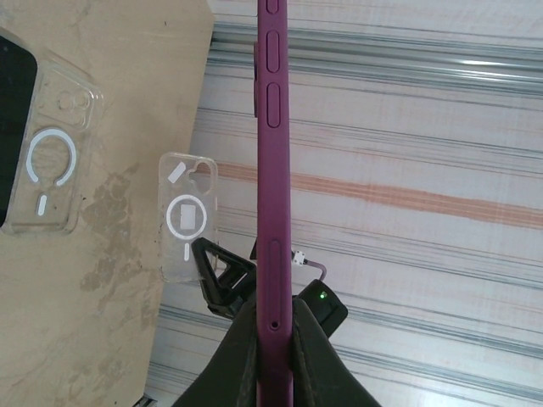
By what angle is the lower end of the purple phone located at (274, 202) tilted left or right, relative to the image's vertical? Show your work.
Ends: lower (273, 406); upper (275, 0)
Result: 0 deg
